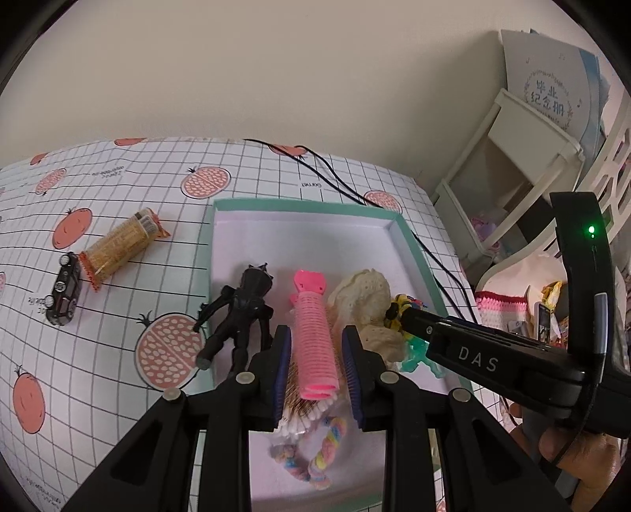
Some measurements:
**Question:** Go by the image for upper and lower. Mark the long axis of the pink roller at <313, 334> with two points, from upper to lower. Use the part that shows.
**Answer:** <306, 269> and <319, 400>

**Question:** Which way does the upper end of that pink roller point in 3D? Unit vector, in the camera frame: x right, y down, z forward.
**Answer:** (-0.09, -0.54, 0.84)

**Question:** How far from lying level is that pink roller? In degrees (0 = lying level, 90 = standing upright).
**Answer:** 21°.

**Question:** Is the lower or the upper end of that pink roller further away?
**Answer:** Upper.

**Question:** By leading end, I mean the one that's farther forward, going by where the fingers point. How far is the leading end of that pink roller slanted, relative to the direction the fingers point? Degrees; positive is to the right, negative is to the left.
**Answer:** -5

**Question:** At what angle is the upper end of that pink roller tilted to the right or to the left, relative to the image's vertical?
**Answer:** 6° left.

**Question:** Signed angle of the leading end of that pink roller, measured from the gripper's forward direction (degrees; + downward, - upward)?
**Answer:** -21

